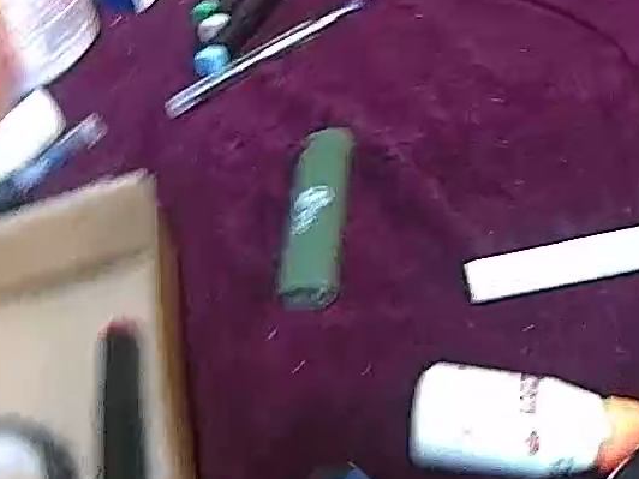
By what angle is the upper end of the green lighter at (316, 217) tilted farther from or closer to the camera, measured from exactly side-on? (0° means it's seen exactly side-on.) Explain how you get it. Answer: Ends: upper (329, 127); lower (306, 308)
Axis, lower to upper (right, down, forward): [0.09, -0.76, 0.64]
Result: Farther by 42°.
